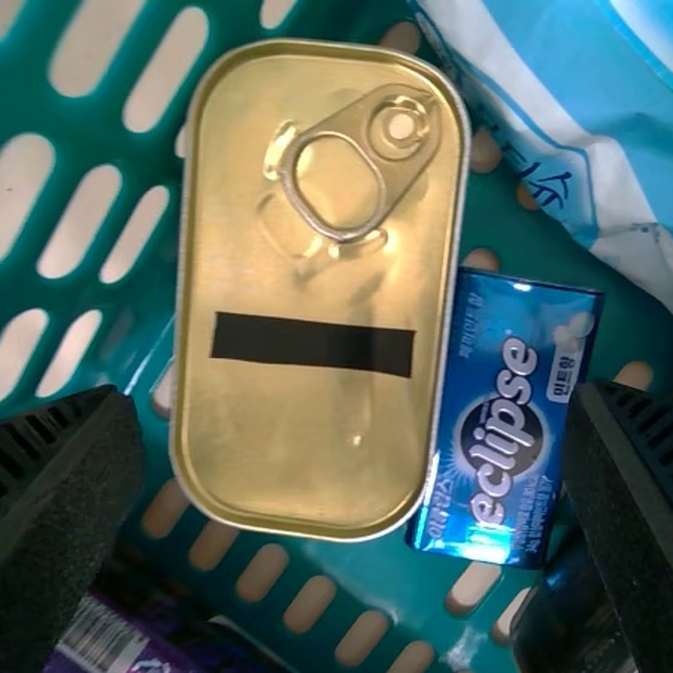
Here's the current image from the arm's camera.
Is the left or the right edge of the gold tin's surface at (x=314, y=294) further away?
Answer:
Left.
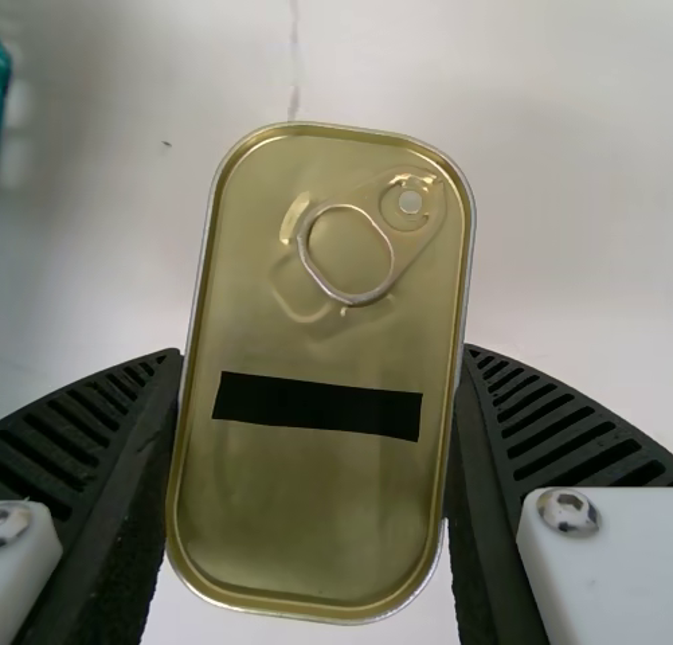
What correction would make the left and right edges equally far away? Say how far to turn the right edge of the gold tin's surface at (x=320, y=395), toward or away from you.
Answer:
Turn it away from me by 3 degrees.
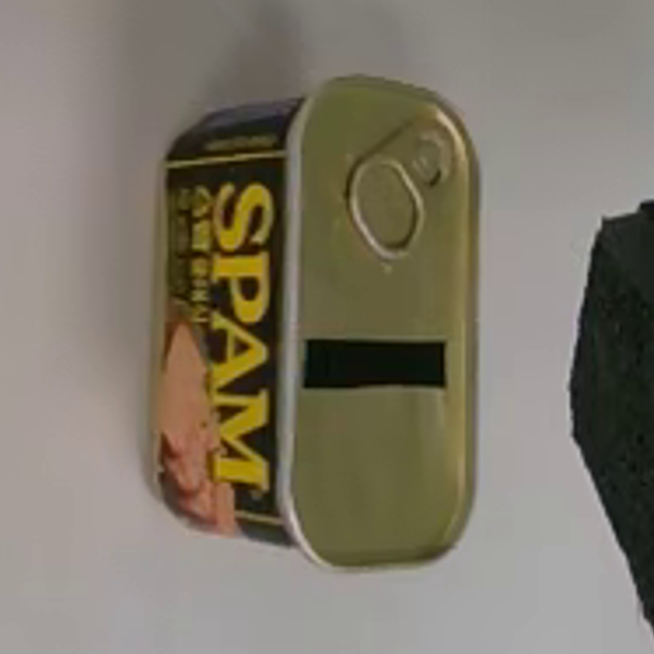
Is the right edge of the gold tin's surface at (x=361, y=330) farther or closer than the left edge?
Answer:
Farther.
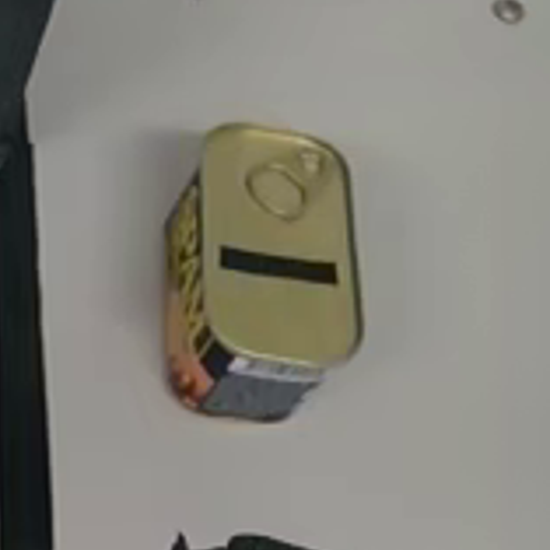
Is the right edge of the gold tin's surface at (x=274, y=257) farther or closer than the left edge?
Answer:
Farther.
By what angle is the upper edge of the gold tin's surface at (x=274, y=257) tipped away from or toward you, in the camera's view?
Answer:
Away by 34 degrees.
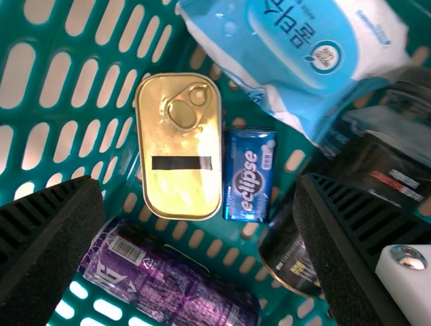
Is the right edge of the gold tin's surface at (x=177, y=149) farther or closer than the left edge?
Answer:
Closer.
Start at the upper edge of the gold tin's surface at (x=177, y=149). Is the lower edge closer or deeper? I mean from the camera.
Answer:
Deeper.
